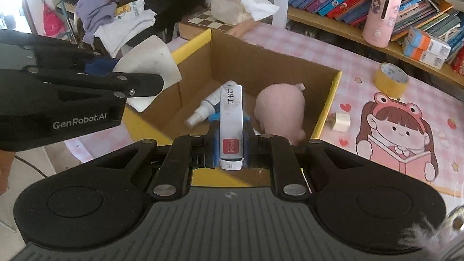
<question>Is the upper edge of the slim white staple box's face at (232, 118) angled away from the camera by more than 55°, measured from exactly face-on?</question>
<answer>No.</answer>
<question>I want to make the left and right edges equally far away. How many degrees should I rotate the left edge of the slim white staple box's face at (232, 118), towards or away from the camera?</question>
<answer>Turn it 1° towards the camera.</answer>
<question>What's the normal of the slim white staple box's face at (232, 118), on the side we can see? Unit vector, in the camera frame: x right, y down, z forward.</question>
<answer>(-0.01, -0.46, -0.89)</answer>
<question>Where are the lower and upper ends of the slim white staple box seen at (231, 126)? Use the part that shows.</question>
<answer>(231, 170) and (232, 81)</answer>
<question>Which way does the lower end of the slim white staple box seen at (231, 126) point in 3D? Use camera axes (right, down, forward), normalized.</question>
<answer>(-0.01, 0.88, -0.48)</answer>
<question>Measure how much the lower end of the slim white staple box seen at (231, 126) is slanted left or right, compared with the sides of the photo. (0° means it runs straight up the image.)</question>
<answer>1° left.</answer>
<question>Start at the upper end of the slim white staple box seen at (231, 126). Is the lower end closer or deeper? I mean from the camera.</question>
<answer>Closer.</answer>
